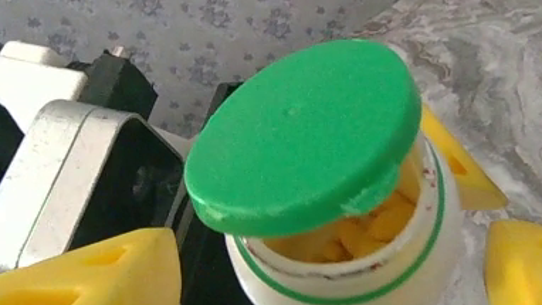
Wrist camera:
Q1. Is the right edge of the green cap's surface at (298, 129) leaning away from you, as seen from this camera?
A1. no

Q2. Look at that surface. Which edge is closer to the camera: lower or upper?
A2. the lower edge

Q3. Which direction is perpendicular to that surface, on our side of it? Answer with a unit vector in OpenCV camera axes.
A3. x=-0.44, y=-0.61, z=-0.66

